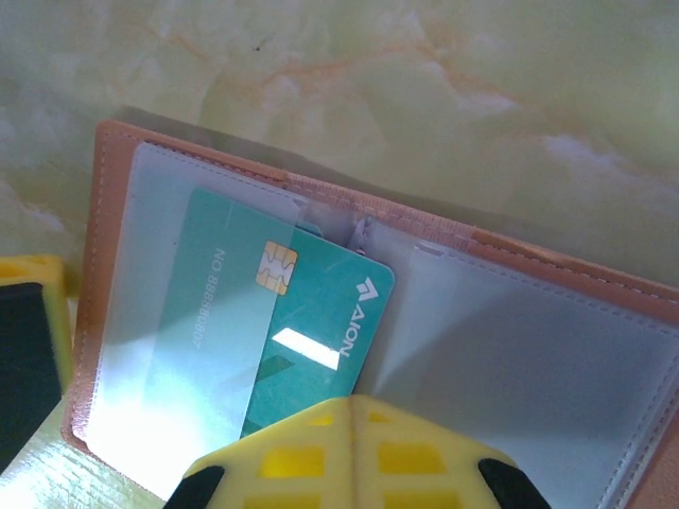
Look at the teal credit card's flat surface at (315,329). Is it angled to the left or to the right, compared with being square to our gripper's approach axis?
To the left.
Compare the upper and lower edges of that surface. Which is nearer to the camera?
The upper edge.
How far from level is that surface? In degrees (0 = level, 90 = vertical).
3°.
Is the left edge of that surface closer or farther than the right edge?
Farther.
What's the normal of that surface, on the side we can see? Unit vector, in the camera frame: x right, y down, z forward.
(-0.29, 0.14, -0.95)
